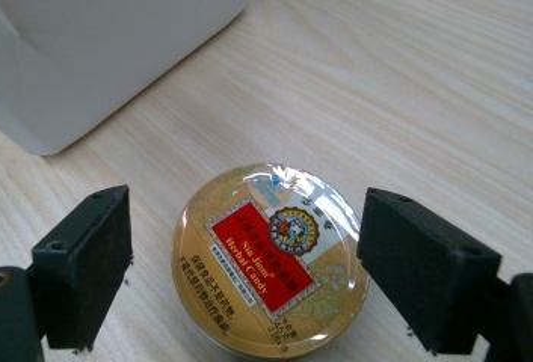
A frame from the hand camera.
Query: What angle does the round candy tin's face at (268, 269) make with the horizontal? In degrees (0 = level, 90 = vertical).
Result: 1 degree.
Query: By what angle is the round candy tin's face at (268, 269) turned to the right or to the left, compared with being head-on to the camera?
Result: Right by 5 degrees.
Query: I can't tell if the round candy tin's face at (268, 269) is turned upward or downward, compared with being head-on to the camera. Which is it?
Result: Up.
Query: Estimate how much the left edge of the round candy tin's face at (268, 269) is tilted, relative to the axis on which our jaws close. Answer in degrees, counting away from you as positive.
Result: 5
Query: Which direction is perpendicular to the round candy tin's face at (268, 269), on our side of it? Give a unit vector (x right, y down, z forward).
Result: [0.07, -0.45, -0.89]
